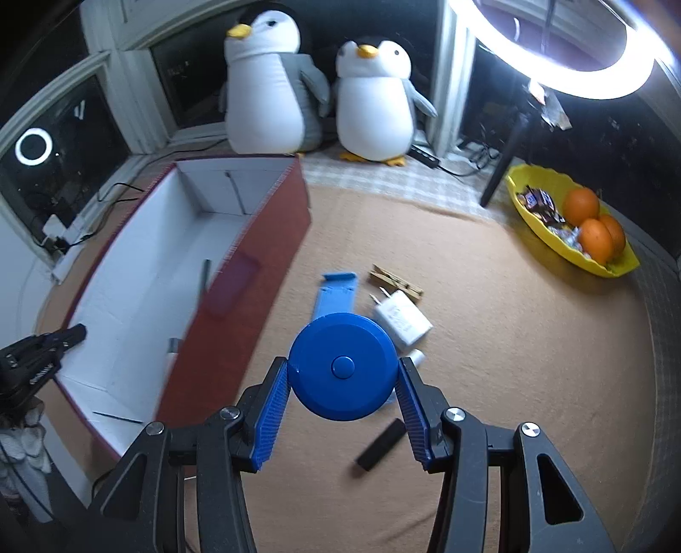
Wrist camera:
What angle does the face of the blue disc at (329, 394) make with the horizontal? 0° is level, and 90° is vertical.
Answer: 13 degrees.
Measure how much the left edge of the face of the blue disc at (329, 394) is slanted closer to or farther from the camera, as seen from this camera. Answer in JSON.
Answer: {"direction": "farther", "degrees": 5}
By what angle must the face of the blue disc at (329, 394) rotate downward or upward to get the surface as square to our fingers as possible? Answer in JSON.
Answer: {"turn": "down", "degrees": 31}
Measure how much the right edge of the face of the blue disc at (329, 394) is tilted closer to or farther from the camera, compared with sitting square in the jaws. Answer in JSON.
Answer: {"direction": "closer", "degrees": 2}
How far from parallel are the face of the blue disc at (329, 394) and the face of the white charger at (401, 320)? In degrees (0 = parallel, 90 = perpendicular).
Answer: 12 degrees.
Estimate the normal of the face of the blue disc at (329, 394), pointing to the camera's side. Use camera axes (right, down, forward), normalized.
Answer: x=-0.04, y=-0.34, z=-0.94
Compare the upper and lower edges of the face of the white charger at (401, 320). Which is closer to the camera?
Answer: Lower.
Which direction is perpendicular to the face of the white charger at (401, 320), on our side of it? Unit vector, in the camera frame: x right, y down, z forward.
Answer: x=-0.02, y=-0.53, z=-0.85
